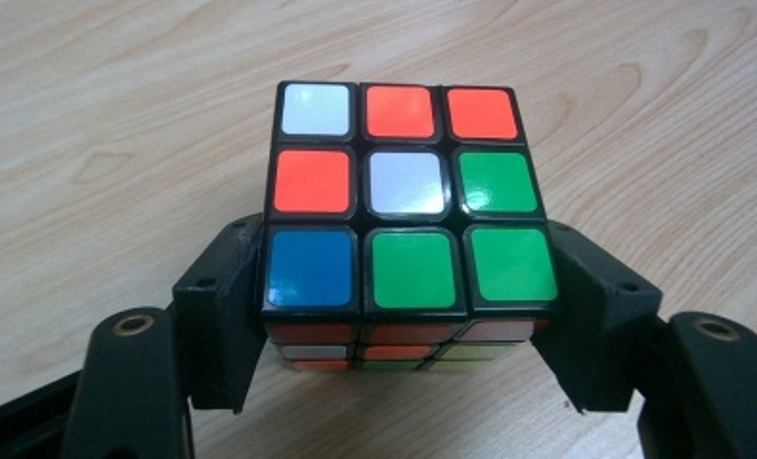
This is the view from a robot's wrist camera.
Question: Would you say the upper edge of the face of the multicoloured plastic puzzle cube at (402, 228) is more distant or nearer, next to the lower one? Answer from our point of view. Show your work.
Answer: Normal (right, down, forward): x=0.08, y=-0.41, z=-0.91
Result: more distant

